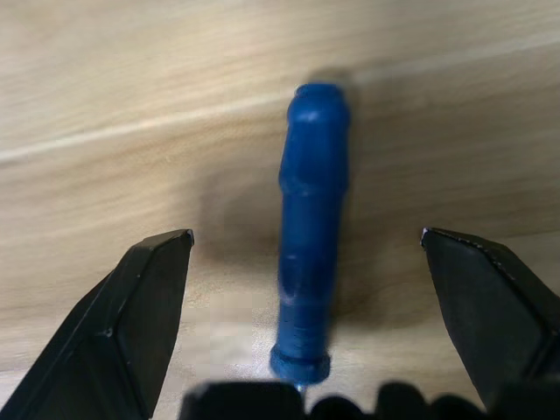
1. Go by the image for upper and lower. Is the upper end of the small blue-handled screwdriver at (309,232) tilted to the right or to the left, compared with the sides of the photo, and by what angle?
right by 5°
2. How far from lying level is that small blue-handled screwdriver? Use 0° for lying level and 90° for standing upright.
5°
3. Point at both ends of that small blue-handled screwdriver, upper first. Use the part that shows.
(321,83) and (297,387)
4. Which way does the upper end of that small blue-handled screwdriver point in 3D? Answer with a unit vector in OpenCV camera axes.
(0.07, -1.00, -0.04)
